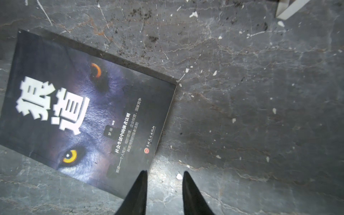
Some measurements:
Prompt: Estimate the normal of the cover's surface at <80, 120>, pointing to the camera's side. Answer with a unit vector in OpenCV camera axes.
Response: x=-0.01, y=-0.01, z=-1.00

